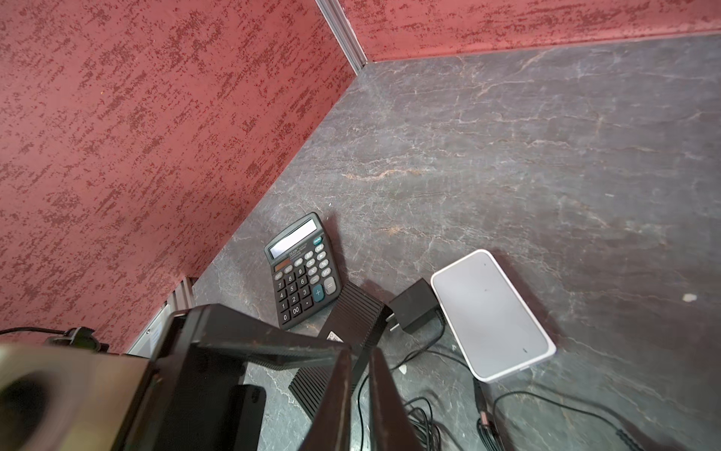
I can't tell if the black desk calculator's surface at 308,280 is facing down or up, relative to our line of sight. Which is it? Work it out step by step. Normal (right, down, forward): x=-0.46, y=-0.38, z=-0.80
Result: Up.
